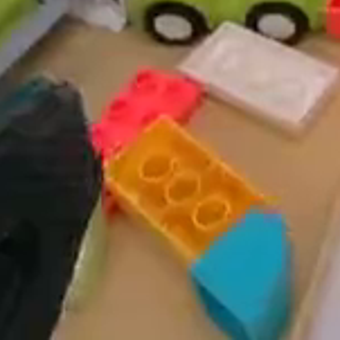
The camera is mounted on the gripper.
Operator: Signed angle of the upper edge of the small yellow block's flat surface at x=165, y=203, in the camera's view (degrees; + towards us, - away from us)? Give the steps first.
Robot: Normal (right, down, forward): (-0.24, -0.56, -0.79)
Result: -33
